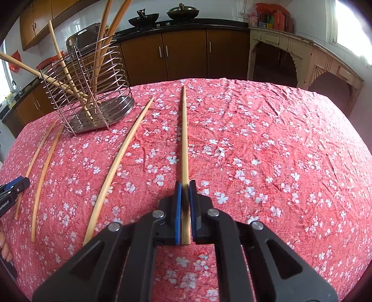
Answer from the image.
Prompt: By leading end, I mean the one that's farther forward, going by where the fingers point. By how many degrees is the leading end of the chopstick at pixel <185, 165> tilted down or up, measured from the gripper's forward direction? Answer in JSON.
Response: {"direction": "up", "degrees": 34}

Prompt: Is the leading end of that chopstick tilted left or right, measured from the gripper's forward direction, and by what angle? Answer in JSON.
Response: {"direction": "left", "degrees": 1}

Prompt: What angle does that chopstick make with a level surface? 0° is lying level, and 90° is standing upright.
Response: 1°

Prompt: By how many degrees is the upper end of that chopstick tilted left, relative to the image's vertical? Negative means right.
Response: 1

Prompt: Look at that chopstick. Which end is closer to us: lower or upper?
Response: the lower end

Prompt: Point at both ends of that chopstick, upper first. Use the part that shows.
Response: <184, 85> and <186, 244>

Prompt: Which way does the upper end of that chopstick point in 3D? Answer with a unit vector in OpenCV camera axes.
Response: [-0.01, -0.75, 0.66]

